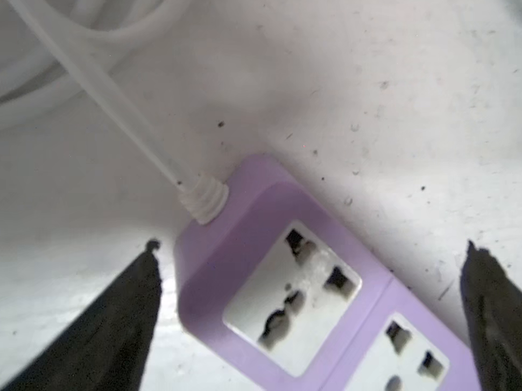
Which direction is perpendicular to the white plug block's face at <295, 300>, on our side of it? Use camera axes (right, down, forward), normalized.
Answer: x=0.22, y=0.29, z=-0.93
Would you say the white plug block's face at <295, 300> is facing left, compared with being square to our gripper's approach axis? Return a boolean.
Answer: false
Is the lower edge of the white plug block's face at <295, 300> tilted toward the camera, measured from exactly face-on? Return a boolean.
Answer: false
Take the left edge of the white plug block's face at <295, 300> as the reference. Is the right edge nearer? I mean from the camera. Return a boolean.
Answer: false
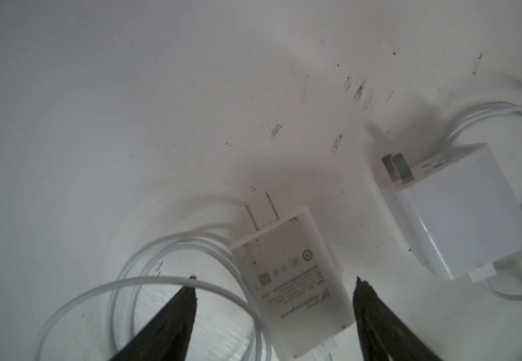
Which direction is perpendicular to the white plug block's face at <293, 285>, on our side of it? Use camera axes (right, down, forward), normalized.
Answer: x=0.01, y=-0.05, z=-1.00
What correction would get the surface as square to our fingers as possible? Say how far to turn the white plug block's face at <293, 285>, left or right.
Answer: turn it left by 4°
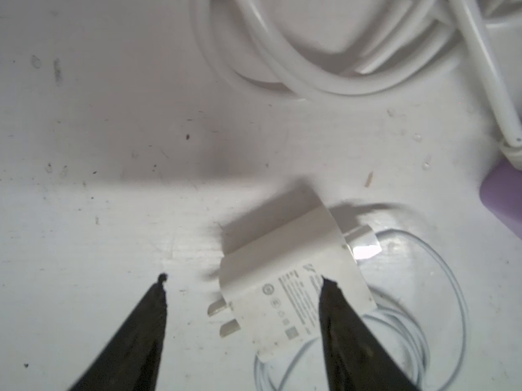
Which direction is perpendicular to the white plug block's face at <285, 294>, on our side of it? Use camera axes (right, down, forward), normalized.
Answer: x=0.05, y=0.36, z=-0.93
